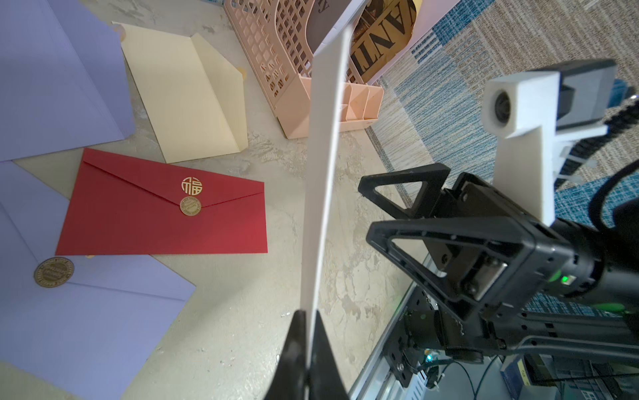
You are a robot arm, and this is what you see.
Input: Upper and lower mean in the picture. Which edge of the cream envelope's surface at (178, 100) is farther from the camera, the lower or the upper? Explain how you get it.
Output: Normal (right, down, forward): [0.62, -0.37, -0.69]
Result: Upper
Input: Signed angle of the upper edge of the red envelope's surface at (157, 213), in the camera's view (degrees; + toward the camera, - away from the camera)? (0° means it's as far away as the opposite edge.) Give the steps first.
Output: Normal (right, down, forward): [0.62, -0.36, -0.69]
Result: -18
